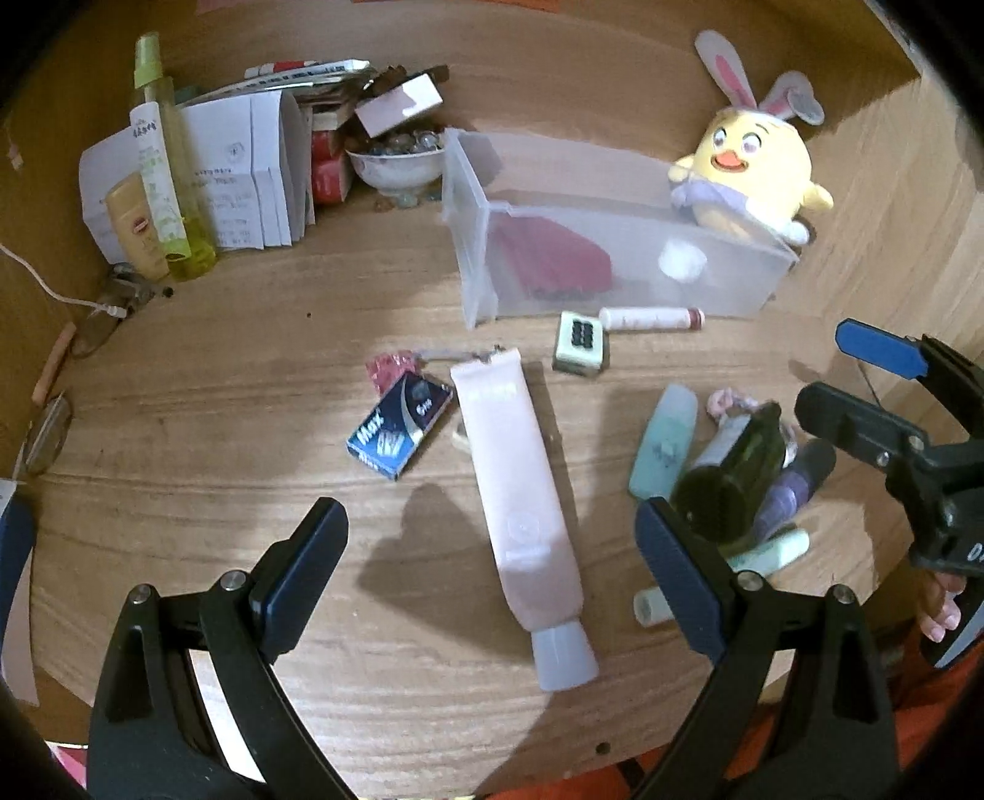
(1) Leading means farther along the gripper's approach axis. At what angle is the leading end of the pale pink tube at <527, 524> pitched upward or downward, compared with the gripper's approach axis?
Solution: Upward by 38 degrees.
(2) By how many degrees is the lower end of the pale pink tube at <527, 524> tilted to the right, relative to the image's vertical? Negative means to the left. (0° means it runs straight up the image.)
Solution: 14
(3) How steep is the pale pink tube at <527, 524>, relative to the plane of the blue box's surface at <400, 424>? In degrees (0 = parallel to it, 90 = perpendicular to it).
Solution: 5 degrees.
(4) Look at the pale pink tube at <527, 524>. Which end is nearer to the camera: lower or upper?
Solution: The lower end.
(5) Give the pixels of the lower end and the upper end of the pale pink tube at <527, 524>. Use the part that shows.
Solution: <569, 688> and <484, 356>
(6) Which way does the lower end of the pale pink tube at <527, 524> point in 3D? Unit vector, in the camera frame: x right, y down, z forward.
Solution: [0.20, 0.79, -0.58]
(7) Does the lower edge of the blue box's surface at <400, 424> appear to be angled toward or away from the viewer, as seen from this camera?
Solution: Toward the viewer.
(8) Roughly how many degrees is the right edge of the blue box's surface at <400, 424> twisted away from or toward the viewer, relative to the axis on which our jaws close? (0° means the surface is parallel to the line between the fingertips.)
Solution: Away from the viewer by 6 degrees.
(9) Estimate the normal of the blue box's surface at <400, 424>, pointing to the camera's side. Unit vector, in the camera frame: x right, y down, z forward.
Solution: [0.12, -0.53, -0.84]
